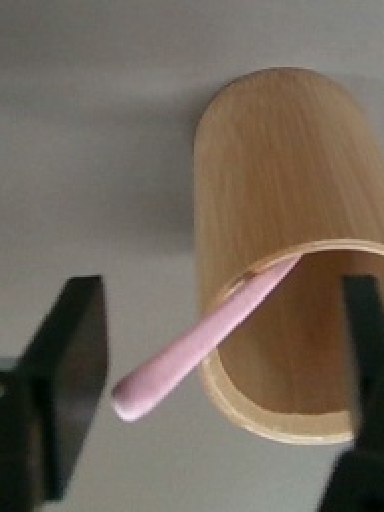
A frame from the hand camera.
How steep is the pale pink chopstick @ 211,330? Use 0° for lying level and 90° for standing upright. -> 51 degrees
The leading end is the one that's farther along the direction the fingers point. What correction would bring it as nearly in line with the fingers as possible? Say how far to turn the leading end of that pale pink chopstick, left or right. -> Turn it left by 35 degrees
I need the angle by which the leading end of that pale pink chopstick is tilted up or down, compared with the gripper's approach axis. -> Up by 11 degrees
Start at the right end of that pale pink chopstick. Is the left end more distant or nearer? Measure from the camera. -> Nearer
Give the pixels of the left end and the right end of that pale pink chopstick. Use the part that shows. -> 117,413 and 297,253
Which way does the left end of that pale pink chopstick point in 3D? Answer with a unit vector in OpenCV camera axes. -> x=-0.63, y=0.45, z=-0.63
